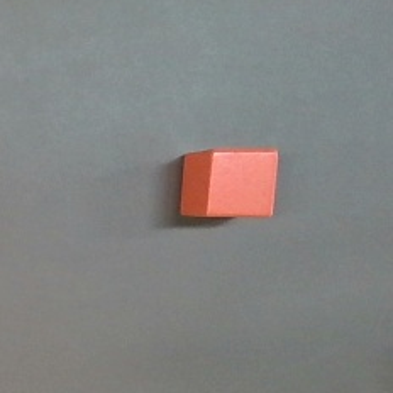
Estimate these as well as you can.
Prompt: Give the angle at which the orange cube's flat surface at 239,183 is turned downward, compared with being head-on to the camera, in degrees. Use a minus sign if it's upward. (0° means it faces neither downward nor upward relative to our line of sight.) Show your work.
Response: Normal (right, down, forward): (0.41, -0.04, -0.91)
Result: -4

